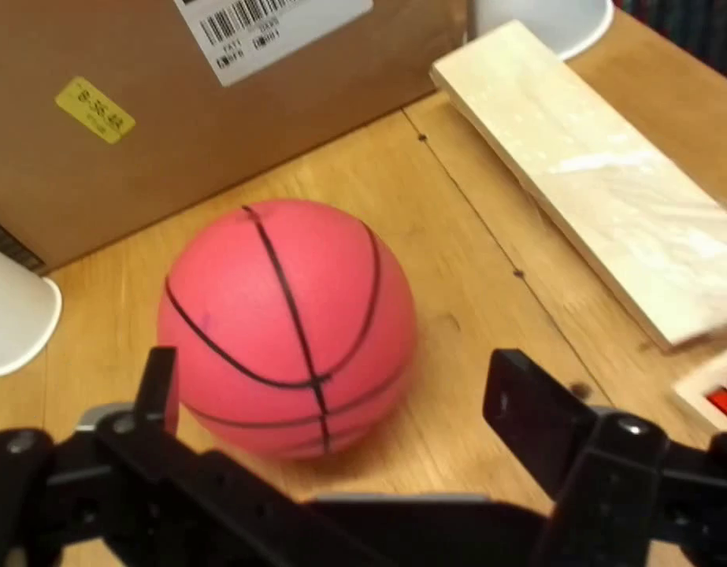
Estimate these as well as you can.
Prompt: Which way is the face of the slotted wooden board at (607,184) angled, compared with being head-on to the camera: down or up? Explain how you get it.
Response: Normal (right, down, forward): x=-0.23, y=-0.47, z=-0.85
Result: up

